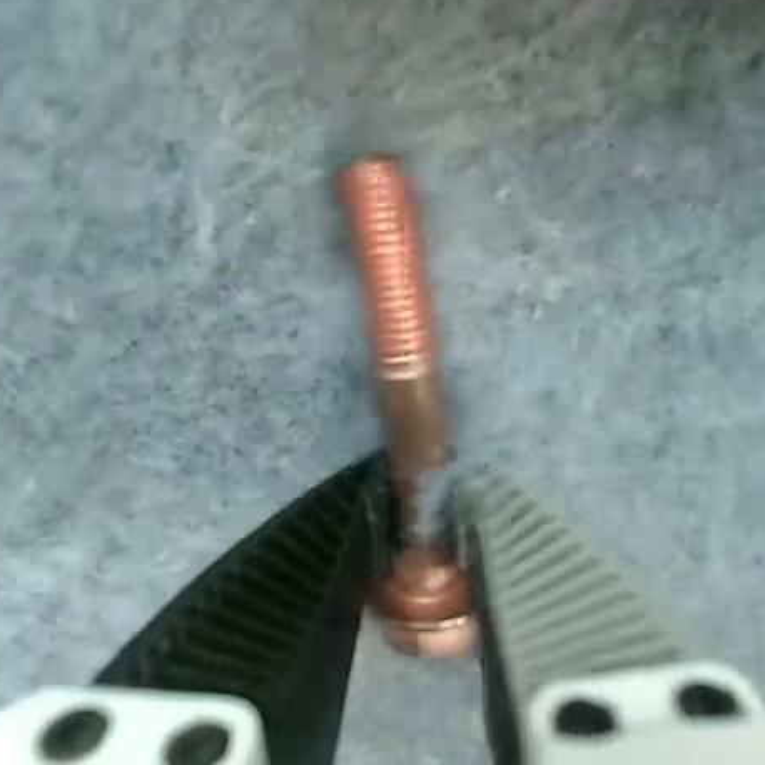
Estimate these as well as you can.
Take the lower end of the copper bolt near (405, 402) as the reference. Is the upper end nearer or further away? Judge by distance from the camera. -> Nearer.
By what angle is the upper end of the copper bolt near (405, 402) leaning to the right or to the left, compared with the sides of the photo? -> To the left by 5 degrees.
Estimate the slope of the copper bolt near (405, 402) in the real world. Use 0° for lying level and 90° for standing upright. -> 2 degrees.
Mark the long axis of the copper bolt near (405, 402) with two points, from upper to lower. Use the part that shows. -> (383, 155) and (429, 658)
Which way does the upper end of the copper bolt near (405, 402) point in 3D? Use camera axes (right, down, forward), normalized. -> x=-0.10, y=-0.94, z=-0.32
